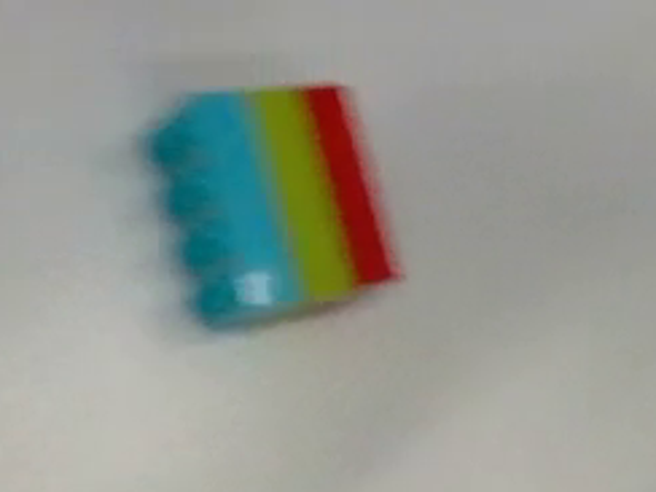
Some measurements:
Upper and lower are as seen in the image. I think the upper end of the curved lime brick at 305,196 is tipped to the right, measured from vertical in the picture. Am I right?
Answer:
nope
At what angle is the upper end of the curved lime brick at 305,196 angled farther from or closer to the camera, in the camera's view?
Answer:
farther by 11°
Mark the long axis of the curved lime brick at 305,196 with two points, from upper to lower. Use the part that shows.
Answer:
278,86 and 331,299
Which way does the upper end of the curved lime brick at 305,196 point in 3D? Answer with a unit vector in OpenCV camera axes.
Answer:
(-0.23, -0.96, 0.14)
